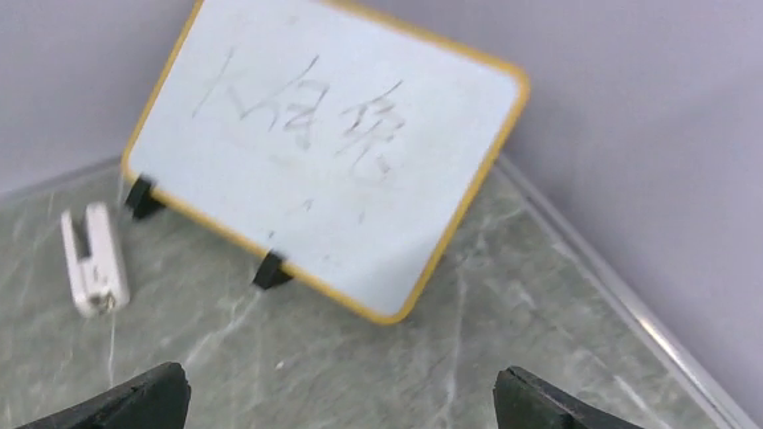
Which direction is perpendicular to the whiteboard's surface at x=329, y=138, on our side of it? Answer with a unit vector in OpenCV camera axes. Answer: (-0.24, -0.23, -0.94)
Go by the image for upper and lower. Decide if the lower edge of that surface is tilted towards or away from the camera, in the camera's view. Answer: Towards
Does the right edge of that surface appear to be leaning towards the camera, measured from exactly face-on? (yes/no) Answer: Yes
